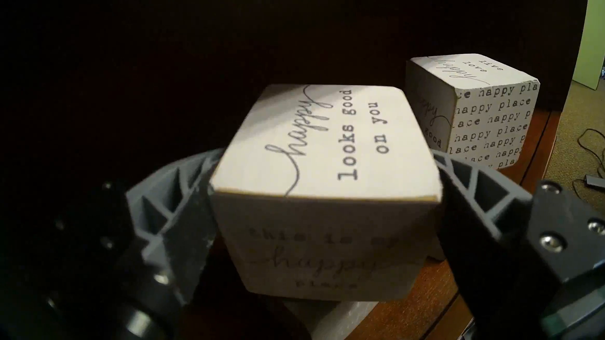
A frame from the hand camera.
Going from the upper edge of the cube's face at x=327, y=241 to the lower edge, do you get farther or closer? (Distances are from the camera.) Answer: farther
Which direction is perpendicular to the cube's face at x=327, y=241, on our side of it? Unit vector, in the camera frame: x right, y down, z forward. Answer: (-0.09, 0.68, -0.73)
